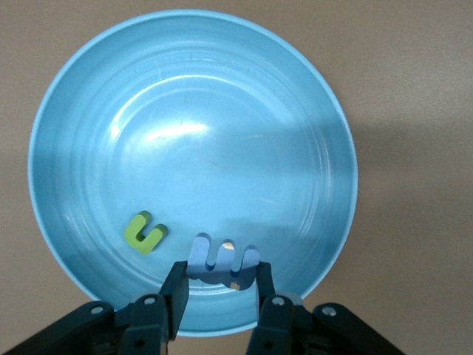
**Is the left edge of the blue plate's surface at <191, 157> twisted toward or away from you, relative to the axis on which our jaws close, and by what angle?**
2 degrees away

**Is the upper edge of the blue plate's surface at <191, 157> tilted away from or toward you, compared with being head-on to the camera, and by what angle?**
6 degrees toward

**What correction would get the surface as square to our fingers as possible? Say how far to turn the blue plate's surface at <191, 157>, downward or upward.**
turn it 5 degrees up

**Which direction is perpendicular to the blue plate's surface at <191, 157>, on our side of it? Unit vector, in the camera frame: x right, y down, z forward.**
(-0.05, 0.17, -0.98)

